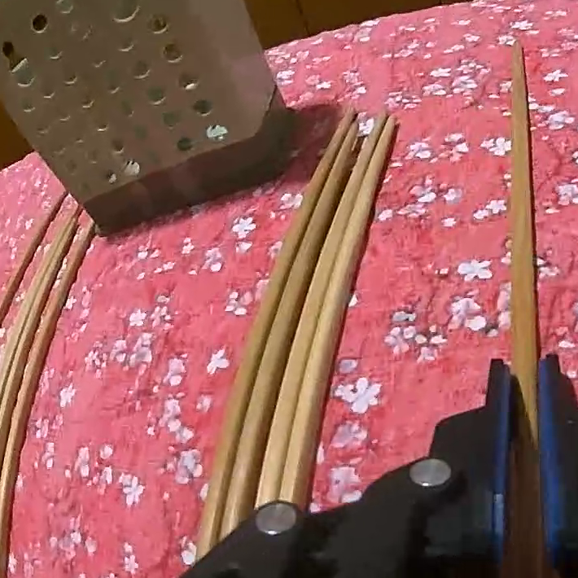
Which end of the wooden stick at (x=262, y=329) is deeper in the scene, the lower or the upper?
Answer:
the upper end
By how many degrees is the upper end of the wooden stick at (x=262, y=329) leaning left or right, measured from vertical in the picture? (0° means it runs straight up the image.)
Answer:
right by 18°
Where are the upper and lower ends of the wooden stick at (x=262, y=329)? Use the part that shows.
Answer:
(x=353, y=110) and (x=206, y=557)
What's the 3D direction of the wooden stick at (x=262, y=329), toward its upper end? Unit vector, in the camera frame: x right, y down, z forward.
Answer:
x=0.30, y=-0.81, z=0.50
